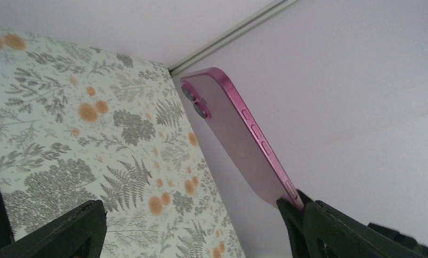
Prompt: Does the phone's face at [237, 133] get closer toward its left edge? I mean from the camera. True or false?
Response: false

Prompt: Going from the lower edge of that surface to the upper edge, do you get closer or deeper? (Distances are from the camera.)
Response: closer

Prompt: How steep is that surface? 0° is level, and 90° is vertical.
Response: 43 degrees

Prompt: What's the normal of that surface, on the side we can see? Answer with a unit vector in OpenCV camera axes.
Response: [-0.71, 0.64, -0.28]

